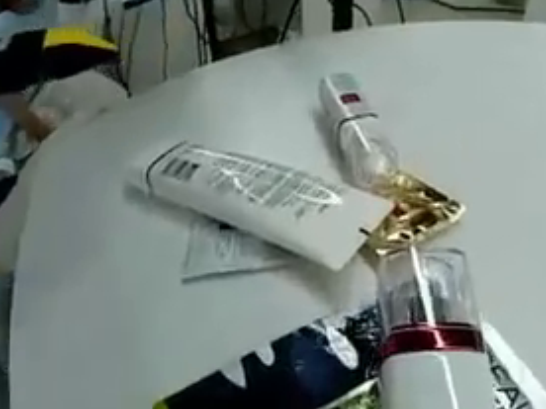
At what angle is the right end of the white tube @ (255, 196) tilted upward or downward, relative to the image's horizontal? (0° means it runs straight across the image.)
19° down
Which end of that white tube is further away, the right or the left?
left
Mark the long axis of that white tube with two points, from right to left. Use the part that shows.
(377, 241) and (133, 158)
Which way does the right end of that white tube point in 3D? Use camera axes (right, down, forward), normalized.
(0.82, 0.31, -0.48)
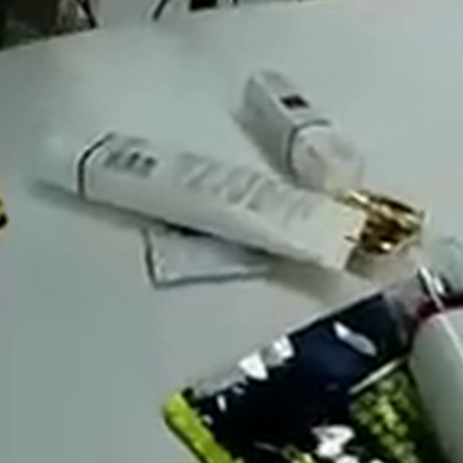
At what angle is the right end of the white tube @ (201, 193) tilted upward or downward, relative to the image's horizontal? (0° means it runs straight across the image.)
17° down
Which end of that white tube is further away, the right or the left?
left
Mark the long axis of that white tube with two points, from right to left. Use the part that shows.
(360, 243) and (44, 146)
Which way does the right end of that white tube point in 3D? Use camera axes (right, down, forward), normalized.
(0.93, 0.30, -0.22)
